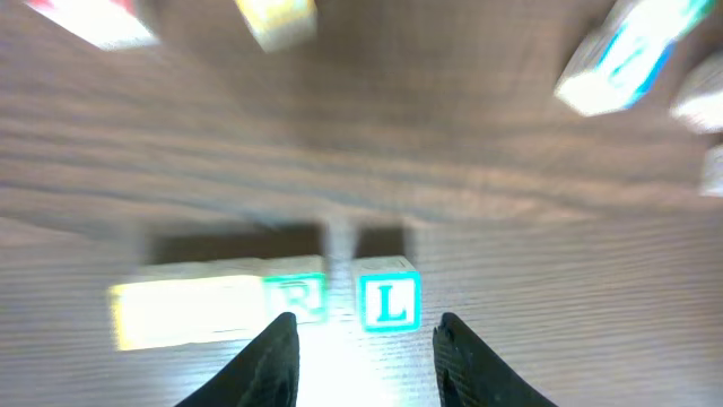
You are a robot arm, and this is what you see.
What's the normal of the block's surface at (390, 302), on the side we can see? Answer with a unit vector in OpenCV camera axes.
[0.12, 0.13, -0.99]
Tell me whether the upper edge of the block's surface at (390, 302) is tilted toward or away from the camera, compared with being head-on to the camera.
toward
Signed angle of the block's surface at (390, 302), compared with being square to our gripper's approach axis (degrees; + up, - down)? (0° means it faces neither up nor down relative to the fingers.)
19
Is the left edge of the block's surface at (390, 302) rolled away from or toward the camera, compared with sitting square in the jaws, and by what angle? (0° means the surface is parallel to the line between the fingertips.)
7° toward
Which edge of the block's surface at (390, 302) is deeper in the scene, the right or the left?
right
